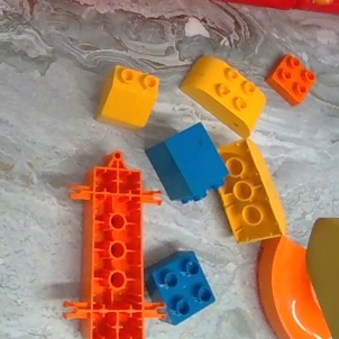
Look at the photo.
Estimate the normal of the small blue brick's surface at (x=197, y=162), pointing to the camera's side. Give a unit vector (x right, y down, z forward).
x=0.42, y=-0.16, z=-0.89
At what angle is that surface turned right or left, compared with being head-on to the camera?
right by 29°
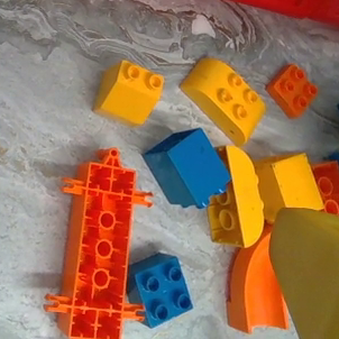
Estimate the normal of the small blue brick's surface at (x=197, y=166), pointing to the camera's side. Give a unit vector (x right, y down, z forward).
x=0.51, y=-0.04, z=-0.86
